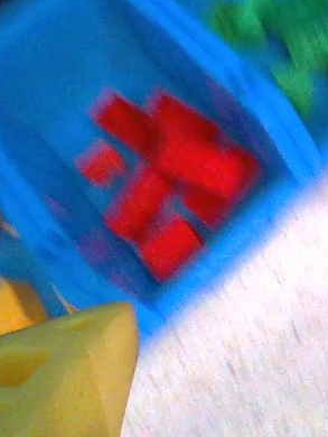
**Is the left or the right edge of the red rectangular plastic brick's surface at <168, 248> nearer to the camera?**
right

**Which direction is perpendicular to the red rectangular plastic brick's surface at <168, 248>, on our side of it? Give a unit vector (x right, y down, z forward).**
(-0.31, -0.19, -0.93)

